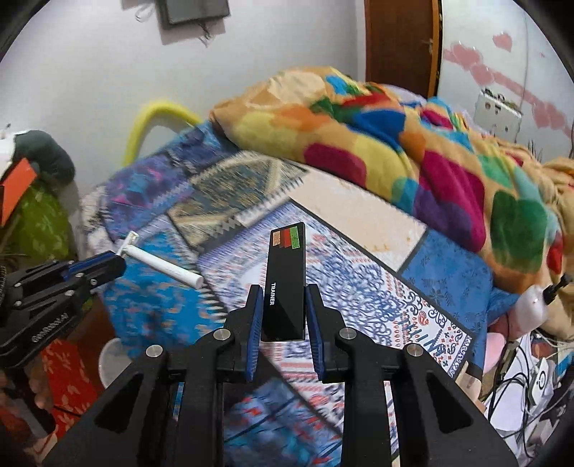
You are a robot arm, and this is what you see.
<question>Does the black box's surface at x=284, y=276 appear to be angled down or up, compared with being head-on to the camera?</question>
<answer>up</answer>
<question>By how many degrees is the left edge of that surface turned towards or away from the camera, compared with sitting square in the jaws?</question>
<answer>away from the camera by 20°</answer>
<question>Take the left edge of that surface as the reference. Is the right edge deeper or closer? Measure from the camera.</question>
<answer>closer</answer>
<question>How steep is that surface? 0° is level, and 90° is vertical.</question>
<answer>13°</answer>
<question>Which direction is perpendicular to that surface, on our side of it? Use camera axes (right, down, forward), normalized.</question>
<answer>x=-0.32, y=-0.62, z=-0.72</answer>
